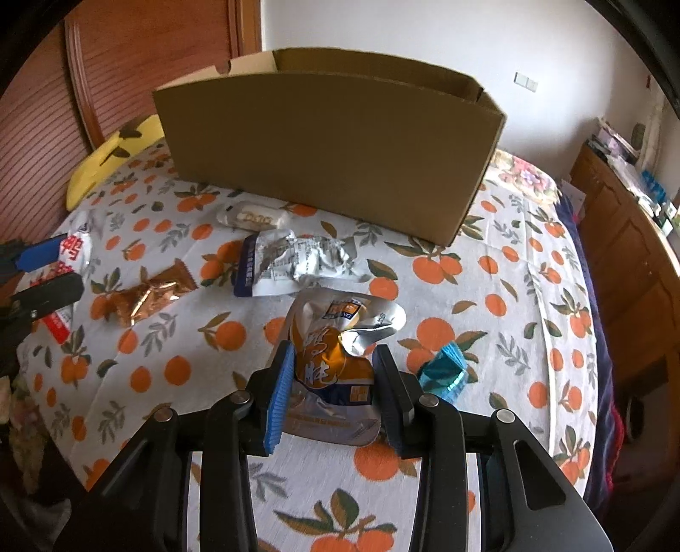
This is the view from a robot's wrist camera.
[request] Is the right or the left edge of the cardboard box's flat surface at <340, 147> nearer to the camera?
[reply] right
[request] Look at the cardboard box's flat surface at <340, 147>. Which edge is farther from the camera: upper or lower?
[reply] lower
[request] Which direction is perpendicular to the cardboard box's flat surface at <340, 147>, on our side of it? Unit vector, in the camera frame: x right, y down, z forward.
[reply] (-0.34, 0.78, -0.53)
